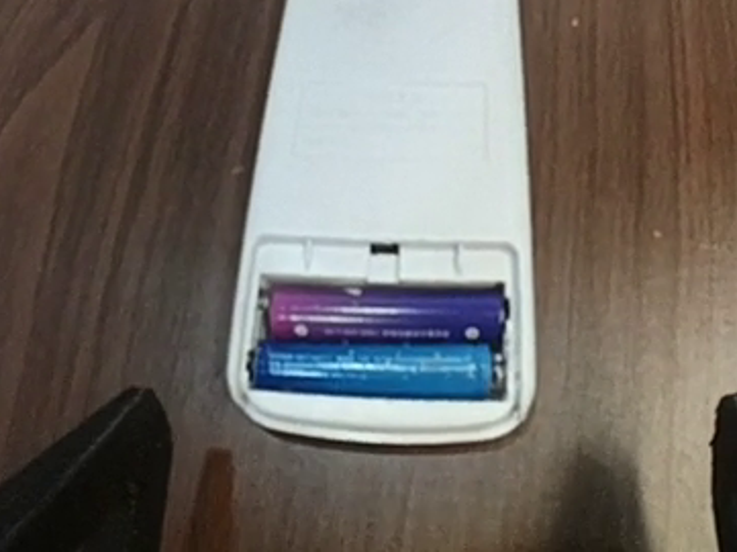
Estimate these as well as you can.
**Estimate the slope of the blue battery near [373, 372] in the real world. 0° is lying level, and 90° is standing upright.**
1 deg.

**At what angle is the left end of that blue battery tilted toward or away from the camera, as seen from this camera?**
Away from the camera by 5 deg.

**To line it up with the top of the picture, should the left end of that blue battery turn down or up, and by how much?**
Turn it down by 2 deg.

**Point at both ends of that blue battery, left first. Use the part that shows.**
[251, 365] and [494, 373]

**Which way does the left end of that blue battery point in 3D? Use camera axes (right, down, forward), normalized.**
(-1.00, -0.02, 0.09)

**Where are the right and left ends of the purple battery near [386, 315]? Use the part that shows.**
[507, 316] and [266, 311]

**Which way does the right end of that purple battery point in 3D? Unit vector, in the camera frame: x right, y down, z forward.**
(0.99, 0.02, -0.13)

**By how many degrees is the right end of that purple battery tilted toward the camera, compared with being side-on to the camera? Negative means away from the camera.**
6

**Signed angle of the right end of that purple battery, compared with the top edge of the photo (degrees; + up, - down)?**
-1

